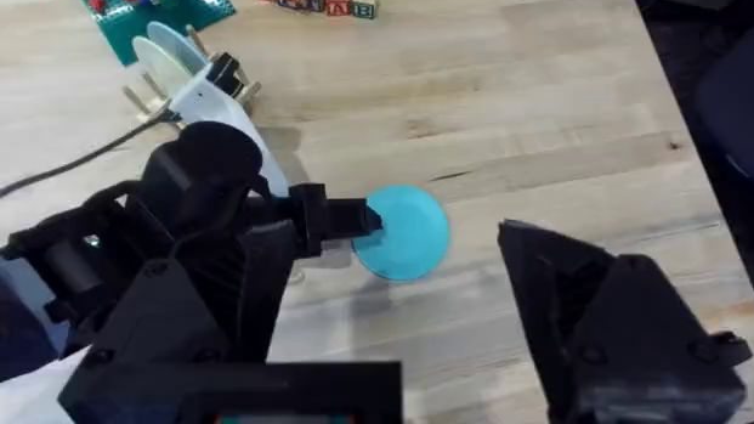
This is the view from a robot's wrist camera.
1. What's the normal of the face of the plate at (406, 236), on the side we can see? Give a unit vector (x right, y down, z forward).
[0.02, -0.27, -0.96]
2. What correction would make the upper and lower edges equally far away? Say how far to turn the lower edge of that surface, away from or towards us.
turn it away from us by 12°
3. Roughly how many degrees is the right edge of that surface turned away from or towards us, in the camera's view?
away from us by 5°
